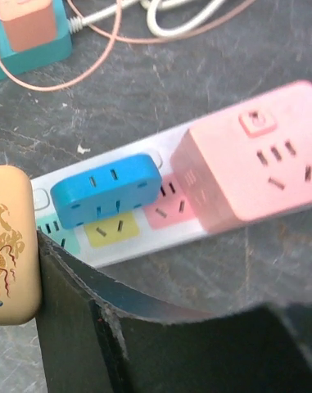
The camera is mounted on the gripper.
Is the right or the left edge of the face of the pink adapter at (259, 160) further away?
Right
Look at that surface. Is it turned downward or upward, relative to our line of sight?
Up
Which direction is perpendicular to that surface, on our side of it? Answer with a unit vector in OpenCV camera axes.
(0.12, -0.20, -0.97)
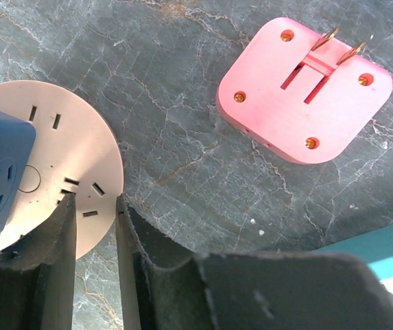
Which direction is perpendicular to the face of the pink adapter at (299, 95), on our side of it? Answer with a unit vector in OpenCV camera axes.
(0.05, -0.01, -1.00)
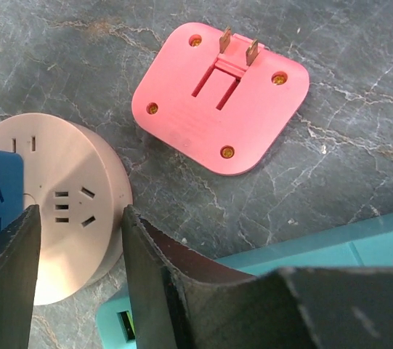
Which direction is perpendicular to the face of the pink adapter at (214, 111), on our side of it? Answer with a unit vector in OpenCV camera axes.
(-0.12, -0.05, -0.99)
